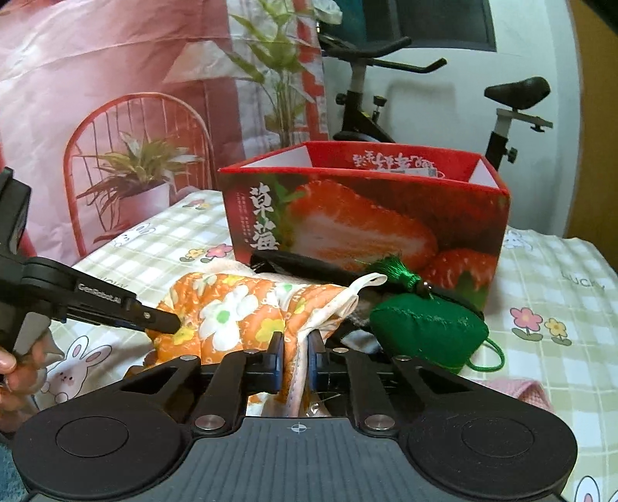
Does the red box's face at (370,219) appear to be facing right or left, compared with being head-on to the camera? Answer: Left.
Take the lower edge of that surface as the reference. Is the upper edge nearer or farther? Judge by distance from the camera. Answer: Nearer.
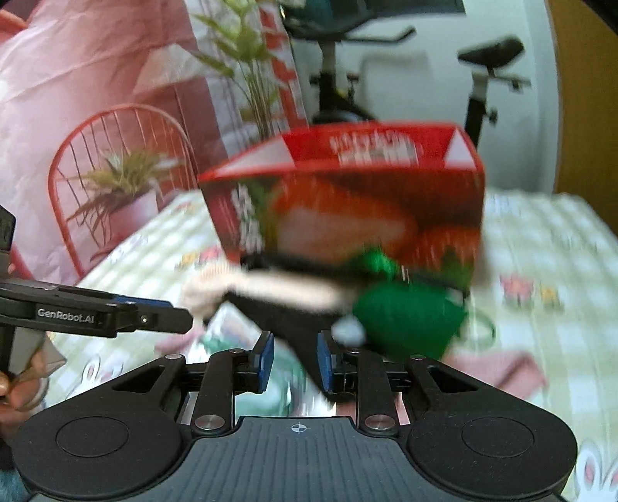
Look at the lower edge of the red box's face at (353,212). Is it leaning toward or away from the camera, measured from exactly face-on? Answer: Away.
